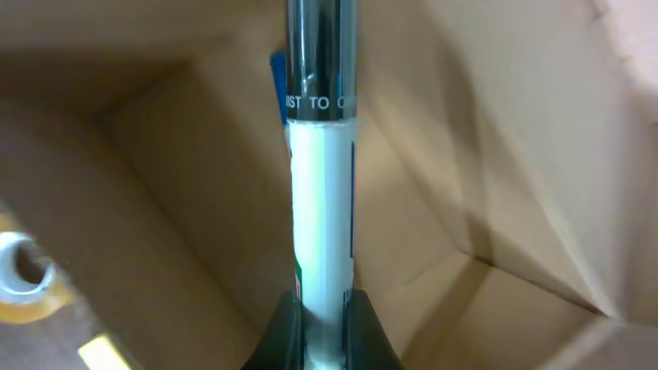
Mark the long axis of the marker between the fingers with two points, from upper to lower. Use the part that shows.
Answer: (324, 0) and (323, 368)
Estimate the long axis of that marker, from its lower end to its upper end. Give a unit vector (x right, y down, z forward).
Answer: x=0.01, y=-0.97, z=-0.25
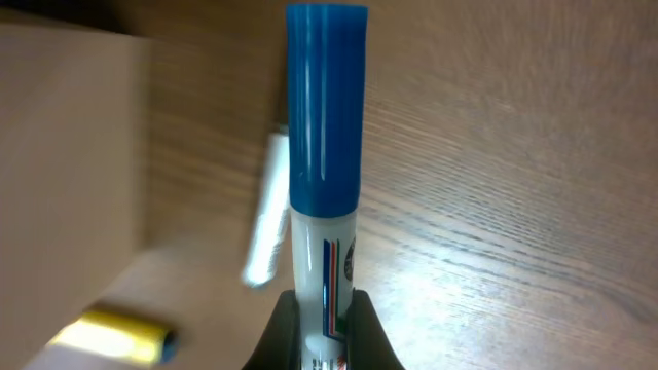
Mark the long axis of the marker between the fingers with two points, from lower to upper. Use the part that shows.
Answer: (323, 369) and (327, 4)
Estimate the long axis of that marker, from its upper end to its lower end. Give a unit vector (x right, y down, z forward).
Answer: x=-0.01, y=0.93, z=0.36
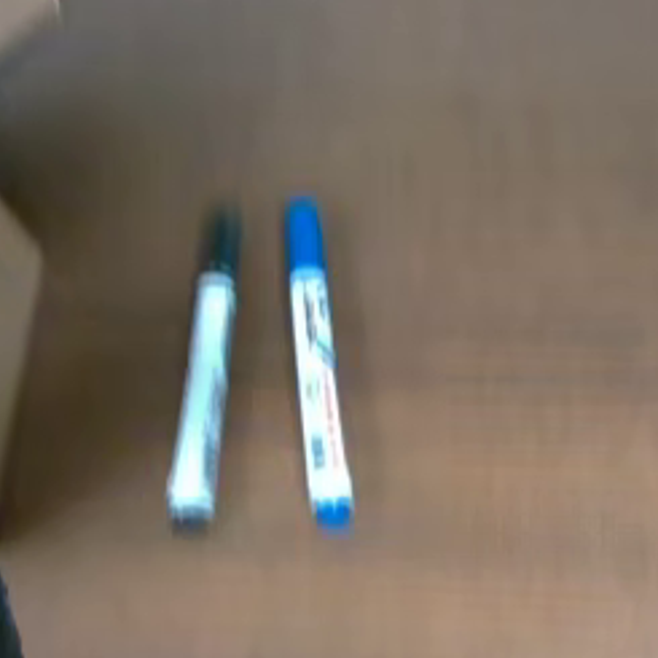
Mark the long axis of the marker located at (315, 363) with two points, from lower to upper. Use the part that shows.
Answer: (331, 531) and (300, 199)
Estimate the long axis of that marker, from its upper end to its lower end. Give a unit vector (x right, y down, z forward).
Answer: x=0.09, y=0.88, z=-0.47
